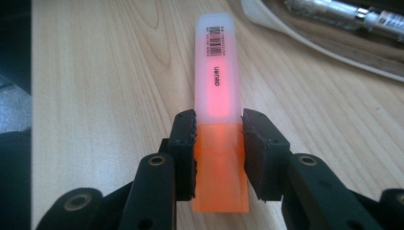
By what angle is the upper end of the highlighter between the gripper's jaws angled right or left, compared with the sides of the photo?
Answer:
4 deg left
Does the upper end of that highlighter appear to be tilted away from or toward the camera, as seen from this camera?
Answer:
away from the camera
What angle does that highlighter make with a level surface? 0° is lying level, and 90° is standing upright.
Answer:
3 deg
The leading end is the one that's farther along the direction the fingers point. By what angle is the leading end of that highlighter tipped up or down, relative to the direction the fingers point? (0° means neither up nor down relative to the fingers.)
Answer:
45 deg up
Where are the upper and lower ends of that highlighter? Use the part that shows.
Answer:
(212, 14) and (224, 212)
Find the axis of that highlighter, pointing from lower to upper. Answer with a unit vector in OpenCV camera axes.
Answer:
(-0.02, -0.89, 0.46)
